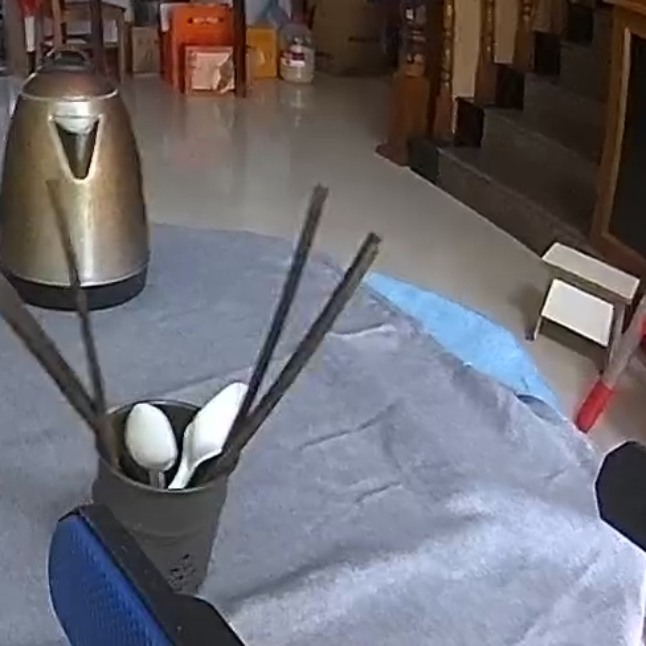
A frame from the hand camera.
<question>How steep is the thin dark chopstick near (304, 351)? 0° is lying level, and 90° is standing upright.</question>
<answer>62 degrees</answer>
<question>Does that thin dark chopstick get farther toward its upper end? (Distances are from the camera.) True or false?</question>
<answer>False</answer>
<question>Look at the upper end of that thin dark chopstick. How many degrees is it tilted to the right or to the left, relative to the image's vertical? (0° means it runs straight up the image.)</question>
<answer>Right by 34 degrees</answer>
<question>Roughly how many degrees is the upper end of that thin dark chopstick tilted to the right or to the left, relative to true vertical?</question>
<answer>Right by 26 degrees</answer>
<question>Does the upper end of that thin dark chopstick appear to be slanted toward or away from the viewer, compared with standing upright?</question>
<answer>Away</answer>
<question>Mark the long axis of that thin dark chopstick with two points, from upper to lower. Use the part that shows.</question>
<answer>(377, 235) and (223, 462)</answer>
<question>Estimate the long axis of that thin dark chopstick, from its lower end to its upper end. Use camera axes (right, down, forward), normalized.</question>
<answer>(0.58, -0.79, -0.19)</answer>
